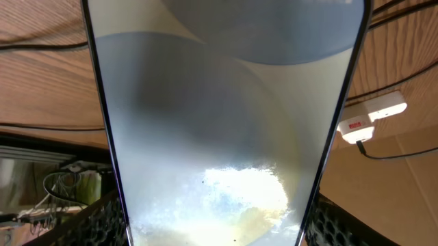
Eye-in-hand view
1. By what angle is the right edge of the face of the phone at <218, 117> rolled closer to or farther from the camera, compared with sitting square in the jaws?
closer by 1°
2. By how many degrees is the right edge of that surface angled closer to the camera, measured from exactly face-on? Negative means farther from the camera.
2
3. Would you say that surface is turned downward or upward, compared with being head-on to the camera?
down
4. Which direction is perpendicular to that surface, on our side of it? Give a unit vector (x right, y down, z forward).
[-0.02, 0.39, -0.92]
